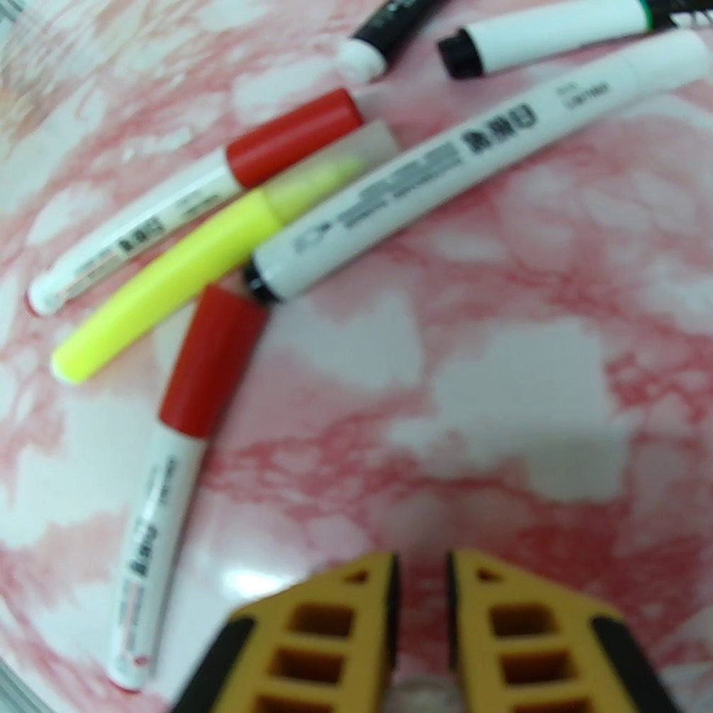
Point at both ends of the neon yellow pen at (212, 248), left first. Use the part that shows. (58, 381) and (388, 134)
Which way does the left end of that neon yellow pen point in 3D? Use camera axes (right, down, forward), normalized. (-0.84, 0.49, 0.22)
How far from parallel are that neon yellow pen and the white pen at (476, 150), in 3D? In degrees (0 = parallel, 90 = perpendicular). 2°
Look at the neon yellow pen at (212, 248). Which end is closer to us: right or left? The right end
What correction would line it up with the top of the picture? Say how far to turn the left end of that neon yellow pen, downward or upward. Turn it upward by 37°
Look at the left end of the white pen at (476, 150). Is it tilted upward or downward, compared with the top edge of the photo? Downward
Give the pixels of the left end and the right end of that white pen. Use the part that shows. (252, 291) and (705, 46)
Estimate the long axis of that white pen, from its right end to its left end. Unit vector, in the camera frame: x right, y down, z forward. (-0.83, 0.51, 0.20)
